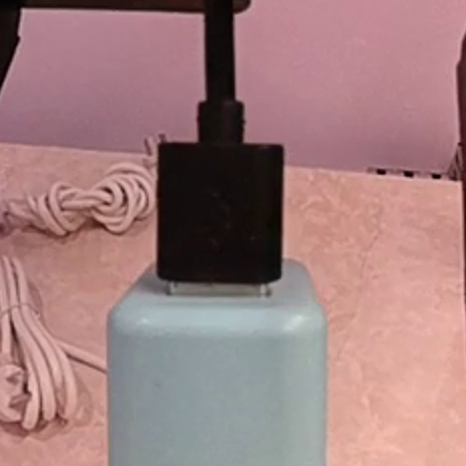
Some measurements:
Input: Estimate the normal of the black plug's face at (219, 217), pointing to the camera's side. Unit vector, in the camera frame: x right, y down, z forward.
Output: (-0.01, 0.05, -1.00)
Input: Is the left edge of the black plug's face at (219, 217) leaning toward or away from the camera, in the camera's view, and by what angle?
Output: 1 degree away.
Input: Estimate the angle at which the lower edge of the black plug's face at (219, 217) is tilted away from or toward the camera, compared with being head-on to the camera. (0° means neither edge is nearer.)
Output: 1 degree away.
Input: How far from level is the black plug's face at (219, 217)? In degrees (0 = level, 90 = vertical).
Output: 60 degrees.
